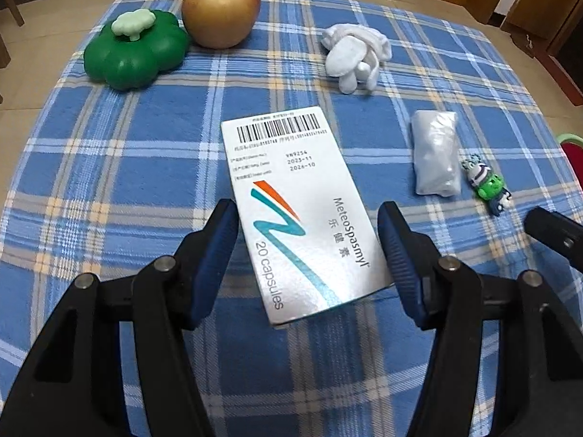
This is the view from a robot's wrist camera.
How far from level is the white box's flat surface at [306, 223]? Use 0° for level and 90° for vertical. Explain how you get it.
Normal (right, down, forward): (0.08, -0.32, -0.94)
Up: (0.14, -0.38, -0.92)
Result: 5 deg.
